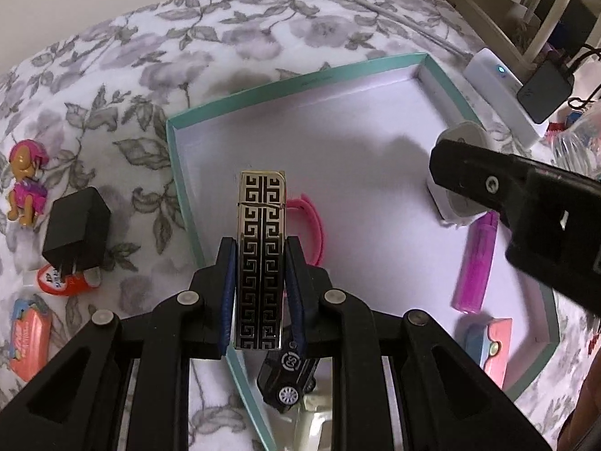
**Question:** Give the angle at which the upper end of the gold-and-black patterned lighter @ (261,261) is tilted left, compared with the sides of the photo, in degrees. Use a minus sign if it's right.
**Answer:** -3

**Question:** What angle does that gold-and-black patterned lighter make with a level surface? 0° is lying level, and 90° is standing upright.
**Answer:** 8°.

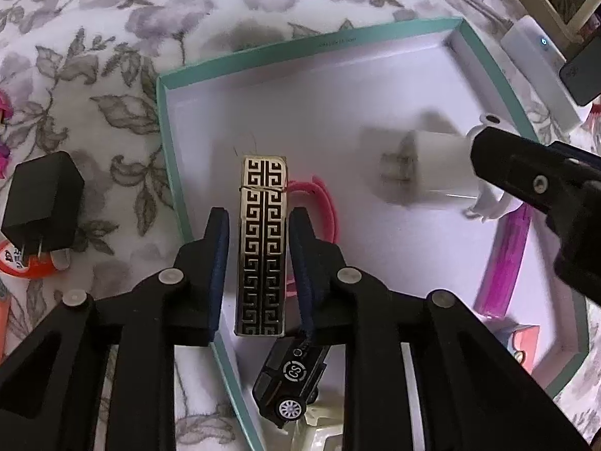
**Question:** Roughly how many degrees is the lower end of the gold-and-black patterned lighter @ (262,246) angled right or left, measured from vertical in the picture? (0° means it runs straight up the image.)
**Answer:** 0°.

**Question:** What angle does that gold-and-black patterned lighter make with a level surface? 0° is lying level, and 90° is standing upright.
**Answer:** 2°.

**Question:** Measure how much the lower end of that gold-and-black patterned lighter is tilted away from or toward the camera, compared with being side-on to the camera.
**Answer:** Toward by 6°.

